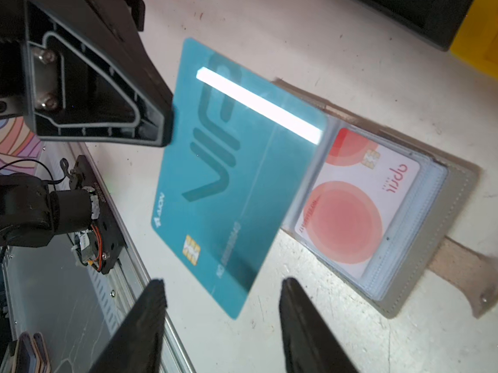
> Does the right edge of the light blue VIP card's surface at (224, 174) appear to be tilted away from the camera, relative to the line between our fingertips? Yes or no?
No
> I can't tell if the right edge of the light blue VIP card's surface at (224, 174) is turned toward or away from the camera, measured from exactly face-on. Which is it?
Toward
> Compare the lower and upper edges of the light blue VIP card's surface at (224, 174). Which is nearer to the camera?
Upper
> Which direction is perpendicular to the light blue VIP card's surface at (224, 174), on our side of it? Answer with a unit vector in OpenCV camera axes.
[-0.58, 0.35, -0.74]
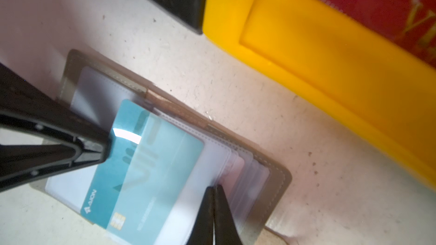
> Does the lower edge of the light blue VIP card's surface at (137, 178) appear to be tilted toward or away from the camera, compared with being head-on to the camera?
Away
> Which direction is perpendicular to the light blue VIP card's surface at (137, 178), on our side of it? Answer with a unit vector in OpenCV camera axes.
[-0.06, 0.24, -0.97]
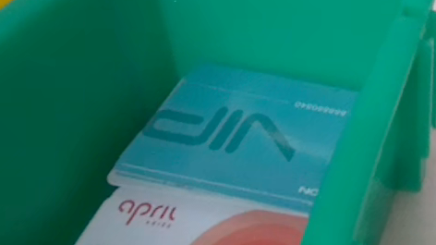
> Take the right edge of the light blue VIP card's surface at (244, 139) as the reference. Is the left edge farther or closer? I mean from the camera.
Farther
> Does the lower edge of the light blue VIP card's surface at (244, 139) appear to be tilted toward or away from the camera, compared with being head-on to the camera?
Toward
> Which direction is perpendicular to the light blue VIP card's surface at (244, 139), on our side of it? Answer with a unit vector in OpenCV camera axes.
[-0.17, -0.71, -0.68]
